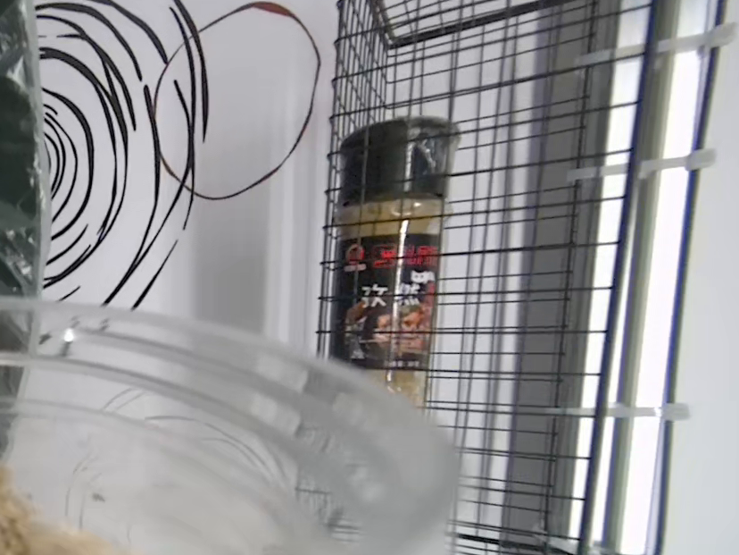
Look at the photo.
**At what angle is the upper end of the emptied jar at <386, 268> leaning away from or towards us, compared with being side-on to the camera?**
4° away

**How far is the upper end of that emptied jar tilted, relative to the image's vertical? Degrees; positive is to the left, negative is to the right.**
-3

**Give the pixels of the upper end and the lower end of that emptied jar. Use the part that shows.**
<394, 119> and <379, 405>

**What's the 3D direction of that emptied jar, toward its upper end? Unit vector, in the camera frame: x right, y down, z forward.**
(-0.01, -1.00, 0.06)

